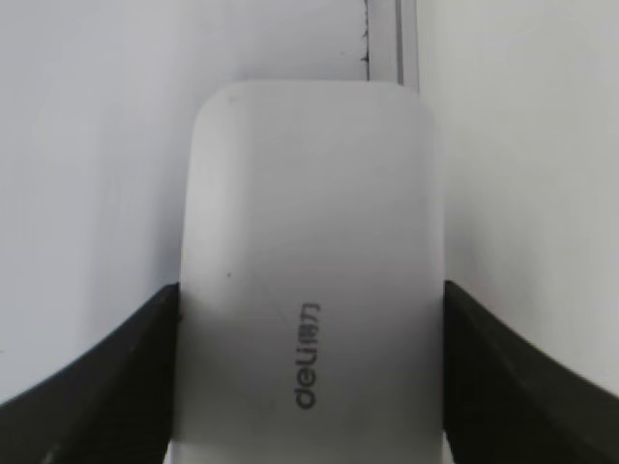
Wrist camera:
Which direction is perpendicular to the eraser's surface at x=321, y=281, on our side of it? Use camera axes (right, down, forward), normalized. (0.01, -0.10, -0.99)
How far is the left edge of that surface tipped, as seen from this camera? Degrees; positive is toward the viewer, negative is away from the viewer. 2
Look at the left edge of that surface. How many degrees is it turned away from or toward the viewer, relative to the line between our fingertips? Away by 1°
